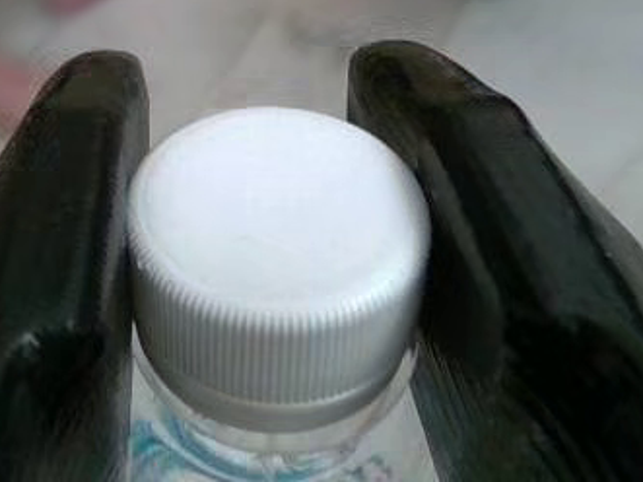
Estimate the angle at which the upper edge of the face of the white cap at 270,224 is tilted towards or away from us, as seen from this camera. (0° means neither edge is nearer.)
Away by 41 deg.
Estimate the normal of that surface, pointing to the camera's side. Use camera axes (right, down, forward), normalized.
[0.01, -0.64, -0.77]
